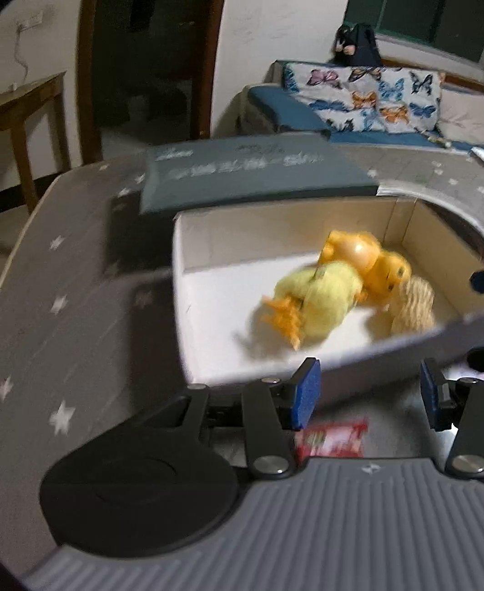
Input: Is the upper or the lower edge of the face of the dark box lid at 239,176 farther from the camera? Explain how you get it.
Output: Normal (right, down, forward): x=-0.04, y=-0.72, z=-0.69
Result: upper
